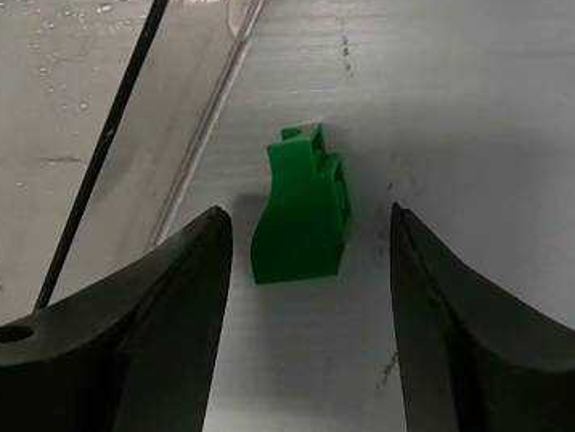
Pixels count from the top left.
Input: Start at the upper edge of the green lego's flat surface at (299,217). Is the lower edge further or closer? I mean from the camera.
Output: Further
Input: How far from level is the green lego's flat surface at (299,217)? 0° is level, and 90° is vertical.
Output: 6 degrees
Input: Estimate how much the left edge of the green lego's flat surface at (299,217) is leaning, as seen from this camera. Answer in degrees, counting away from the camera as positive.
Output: 9
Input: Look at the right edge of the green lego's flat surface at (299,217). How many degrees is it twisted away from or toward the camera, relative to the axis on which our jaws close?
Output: Toward the camera by 5 degrees
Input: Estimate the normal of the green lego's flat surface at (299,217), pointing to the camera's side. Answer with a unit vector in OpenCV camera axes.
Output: (-0.17, 0.26, -0.95)
